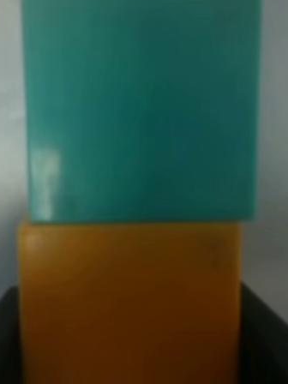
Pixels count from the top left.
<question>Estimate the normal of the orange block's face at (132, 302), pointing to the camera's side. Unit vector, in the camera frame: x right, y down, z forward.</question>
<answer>(0.11, 0.21, -0.97)</answer>
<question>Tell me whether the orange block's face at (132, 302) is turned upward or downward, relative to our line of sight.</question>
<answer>down</answer>
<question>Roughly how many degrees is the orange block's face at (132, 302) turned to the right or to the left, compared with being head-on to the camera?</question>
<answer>right by 5 degrees</answer>
